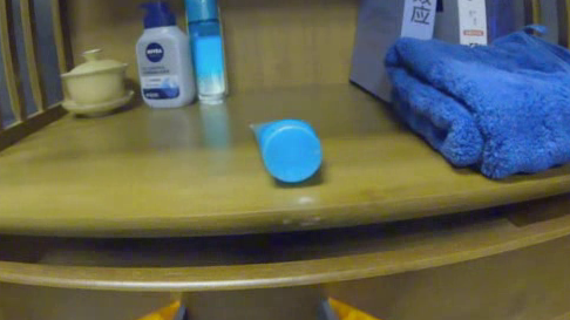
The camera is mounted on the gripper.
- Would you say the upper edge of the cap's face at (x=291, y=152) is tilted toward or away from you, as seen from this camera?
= toward
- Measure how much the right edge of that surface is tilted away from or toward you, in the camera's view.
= 4 degrees away
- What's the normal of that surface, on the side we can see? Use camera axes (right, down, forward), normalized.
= x=0.06, y=0.21, z=-0.98
